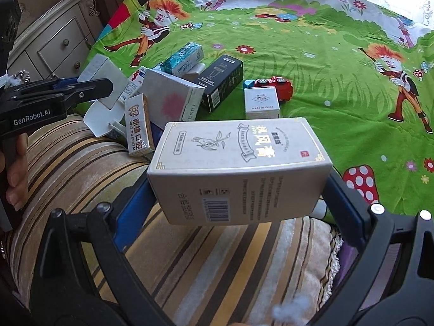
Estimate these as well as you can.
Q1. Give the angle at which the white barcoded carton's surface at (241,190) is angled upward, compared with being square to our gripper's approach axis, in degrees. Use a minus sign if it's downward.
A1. -10

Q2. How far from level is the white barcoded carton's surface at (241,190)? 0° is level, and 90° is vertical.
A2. 64°

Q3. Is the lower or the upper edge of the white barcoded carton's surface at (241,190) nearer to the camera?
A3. upper

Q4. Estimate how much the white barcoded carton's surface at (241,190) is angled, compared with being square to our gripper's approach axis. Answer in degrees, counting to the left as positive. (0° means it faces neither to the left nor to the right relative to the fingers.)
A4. -4

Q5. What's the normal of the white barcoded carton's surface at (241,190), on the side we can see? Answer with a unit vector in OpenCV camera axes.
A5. x=-0.03, y=0.65, z=-0.76

